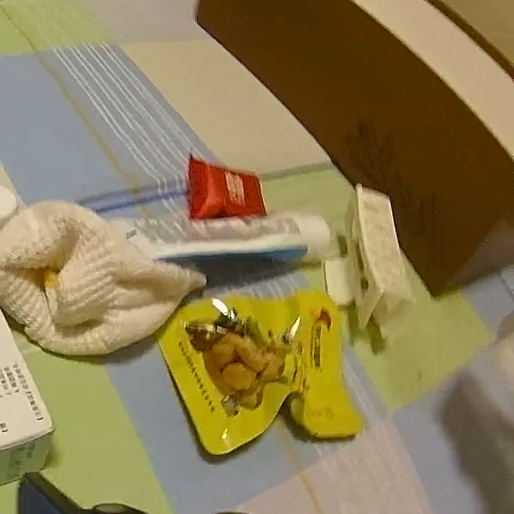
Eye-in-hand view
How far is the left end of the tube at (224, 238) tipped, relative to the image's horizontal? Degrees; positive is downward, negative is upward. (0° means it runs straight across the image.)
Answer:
0
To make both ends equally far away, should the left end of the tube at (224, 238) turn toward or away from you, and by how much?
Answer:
turn it 33 degrees away from me
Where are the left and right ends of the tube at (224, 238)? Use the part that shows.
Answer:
(111, 240) and (335, 239)
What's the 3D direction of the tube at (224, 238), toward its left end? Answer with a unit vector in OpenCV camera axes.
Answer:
(-0.82, 0.03, -0.58)
